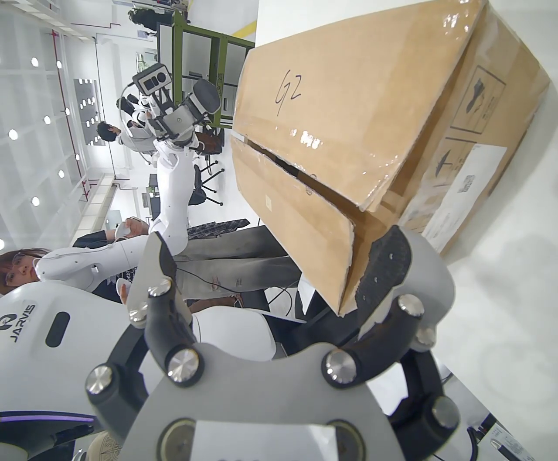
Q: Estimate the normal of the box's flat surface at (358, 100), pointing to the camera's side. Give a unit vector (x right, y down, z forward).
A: (-0.84, 0.01, -0.54)
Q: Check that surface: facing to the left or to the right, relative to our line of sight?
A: to the left
